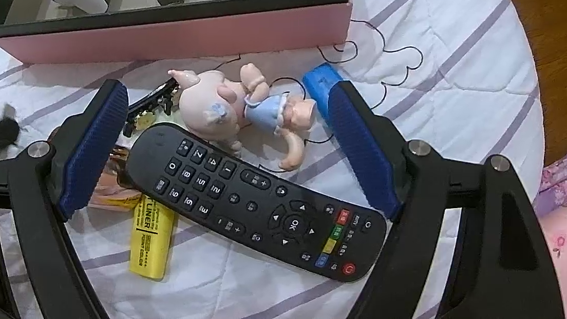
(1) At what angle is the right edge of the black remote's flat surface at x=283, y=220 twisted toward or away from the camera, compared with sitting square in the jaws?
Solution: Toward by 4°.
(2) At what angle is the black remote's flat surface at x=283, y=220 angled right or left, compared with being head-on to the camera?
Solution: Right by 6°.
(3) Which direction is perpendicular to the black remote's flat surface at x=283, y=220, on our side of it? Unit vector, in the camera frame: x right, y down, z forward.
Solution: x=0.11, y=-0.08, z=-0.99
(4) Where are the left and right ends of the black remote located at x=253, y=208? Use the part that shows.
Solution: x=134, y=142 and x=380, y=253
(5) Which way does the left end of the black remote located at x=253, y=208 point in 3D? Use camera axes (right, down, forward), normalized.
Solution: x=-0.90, y=-0.43, z=-0.06
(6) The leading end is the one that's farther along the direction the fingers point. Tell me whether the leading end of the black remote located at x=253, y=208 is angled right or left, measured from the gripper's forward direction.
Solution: Left.
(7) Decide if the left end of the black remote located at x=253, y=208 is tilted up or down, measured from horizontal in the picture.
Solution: Up.
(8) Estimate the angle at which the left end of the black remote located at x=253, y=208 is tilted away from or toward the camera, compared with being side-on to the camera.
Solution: Toward by 3°.
